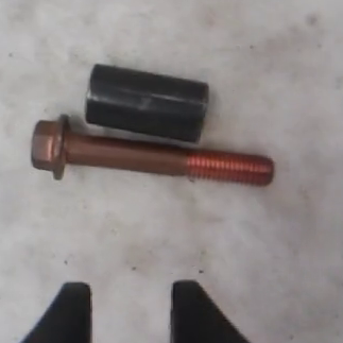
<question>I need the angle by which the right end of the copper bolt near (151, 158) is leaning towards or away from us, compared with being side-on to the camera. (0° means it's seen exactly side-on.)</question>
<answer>3 deg away</answer>
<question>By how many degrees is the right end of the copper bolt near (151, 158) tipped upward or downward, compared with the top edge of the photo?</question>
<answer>7 deg down</answer>
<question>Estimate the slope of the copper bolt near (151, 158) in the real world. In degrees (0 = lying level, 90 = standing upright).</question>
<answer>4 deg</answer>
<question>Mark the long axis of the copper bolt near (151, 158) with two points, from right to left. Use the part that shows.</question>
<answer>(274, 172) and (31, 143)</answer>
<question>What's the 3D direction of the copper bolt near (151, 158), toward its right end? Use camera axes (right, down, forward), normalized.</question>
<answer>[0.99, 0.12, 0.09]</answer>
